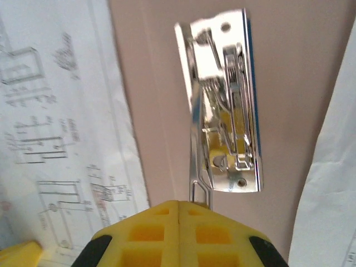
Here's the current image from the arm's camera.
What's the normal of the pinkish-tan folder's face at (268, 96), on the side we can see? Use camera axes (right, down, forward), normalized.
(-0.33, 0.28, -0.90)
